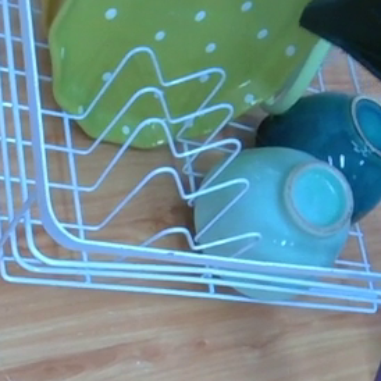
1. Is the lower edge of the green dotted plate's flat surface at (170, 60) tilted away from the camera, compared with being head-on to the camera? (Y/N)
Y
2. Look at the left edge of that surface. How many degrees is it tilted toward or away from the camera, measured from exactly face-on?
toward by 28 degrees
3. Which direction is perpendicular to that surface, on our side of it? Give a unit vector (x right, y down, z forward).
x=0.43, y=0.60, z=-0.68
